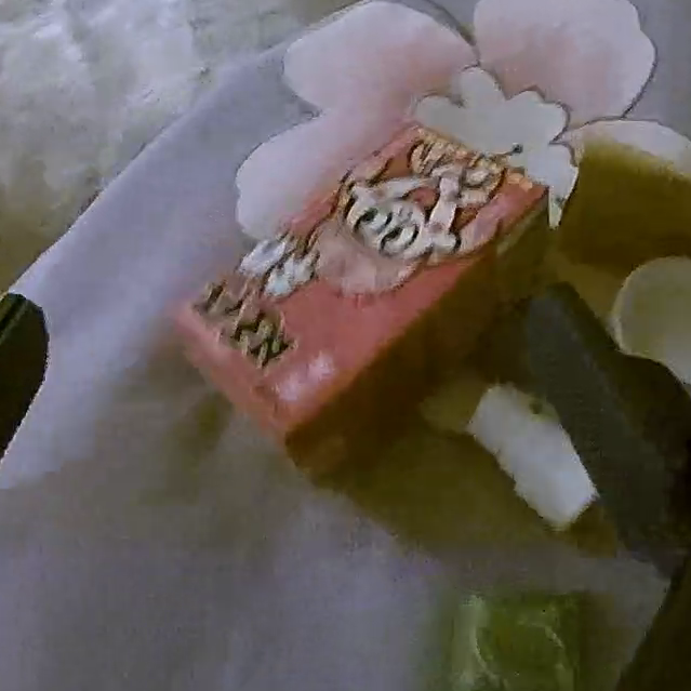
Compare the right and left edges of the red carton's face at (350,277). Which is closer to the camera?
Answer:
Right
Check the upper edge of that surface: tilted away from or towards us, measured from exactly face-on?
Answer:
Away
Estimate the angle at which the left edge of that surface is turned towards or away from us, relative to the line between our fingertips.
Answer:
Away by 15°
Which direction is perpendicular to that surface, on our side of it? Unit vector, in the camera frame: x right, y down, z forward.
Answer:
(-0.19, -0.44, -0.88)
